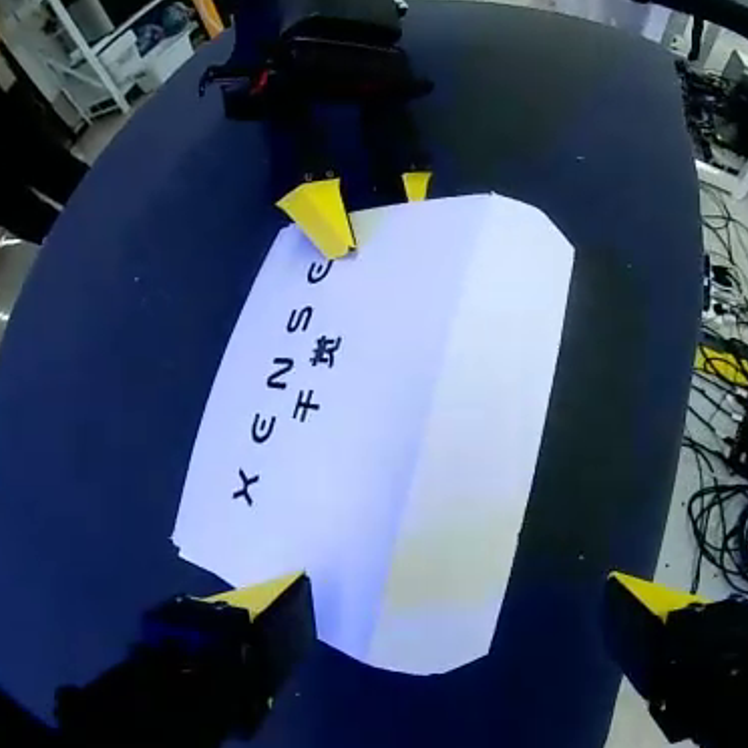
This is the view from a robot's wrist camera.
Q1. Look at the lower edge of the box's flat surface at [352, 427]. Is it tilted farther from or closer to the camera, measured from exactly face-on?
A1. Closer

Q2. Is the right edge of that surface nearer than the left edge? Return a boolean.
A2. True

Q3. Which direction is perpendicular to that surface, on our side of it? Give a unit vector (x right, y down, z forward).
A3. x=-0.54, y=-0.37, z=-0.75

